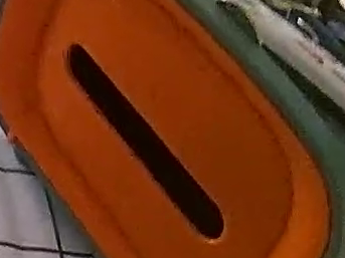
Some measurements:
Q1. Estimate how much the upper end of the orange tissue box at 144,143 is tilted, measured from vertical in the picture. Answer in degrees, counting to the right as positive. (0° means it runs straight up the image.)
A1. -38

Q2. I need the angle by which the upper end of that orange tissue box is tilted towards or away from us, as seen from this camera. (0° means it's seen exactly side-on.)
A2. Away by 19°.

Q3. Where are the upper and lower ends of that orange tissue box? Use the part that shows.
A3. 67,51 and 214,240

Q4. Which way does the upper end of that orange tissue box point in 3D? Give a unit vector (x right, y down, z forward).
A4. x=-0.64, y=-0.71, z=0.31

